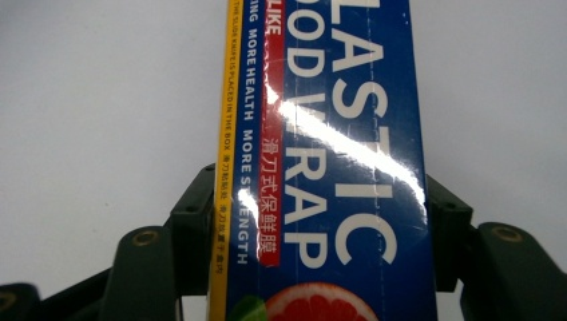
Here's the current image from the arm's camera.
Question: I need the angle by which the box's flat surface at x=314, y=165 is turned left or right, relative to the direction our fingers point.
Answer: 2° left

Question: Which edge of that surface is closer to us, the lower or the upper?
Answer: lower

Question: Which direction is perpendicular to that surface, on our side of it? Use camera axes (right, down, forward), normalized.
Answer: (-0.02, -0.21, -0.98)

